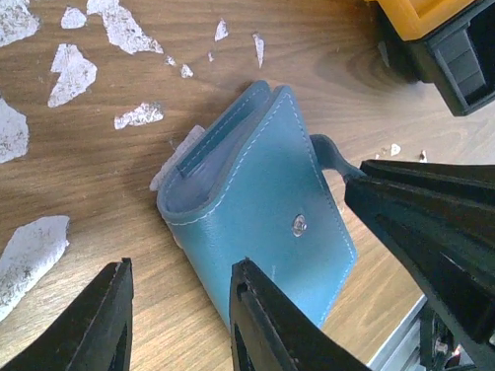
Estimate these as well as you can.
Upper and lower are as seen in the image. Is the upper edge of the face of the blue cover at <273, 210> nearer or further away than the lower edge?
nearer
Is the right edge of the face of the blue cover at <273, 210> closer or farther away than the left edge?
farther away
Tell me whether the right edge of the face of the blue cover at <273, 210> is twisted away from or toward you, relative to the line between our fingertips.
away from me
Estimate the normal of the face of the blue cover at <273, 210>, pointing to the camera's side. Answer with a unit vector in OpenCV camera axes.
(0.80, 0.14, -0.59)
